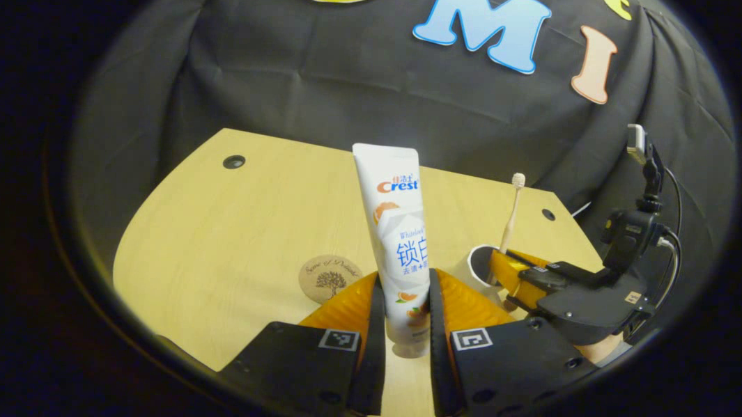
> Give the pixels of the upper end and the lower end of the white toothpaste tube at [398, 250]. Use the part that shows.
[387, 140] and [413, 357]
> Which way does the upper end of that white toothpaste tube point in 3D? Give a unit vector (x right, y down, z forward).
[-0.10, -0.98, -0.17]
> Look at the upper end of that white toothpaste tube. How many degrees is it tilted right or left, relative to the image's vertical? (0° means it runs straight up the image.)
left by 7 degrees
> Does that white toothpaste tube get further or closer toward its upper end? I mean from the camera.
closer
